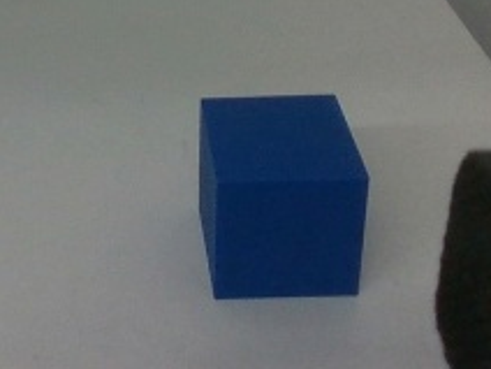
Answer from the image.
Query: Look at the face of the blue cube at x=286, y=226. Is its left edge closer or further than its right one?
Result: closer
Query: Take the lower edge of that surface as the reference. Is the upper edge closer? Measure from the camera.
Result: yes
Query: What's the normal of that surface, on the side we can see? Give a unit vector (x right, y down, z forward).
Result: [0.17, 0.64, -0.75]
